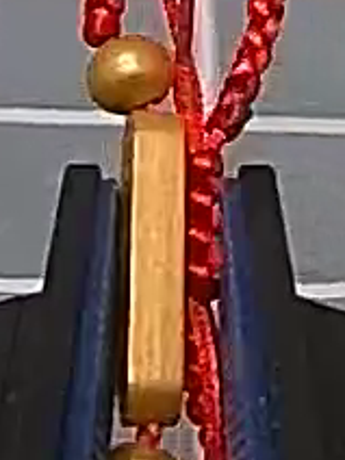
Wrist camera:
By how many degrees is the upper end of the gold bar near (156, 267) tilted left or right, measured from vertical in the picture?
Right by 2°
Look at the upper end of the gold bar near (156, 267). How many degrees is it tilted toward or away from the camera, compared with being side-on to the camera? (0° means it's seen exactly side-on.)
Away by 34°
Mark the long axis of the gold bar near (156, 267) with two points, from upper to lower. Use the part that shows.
(162, 107) and (150, 426)
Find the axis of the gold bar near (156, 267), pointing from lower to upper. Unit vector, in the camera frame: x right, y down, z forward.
[0.02, -0.82, 0.57]
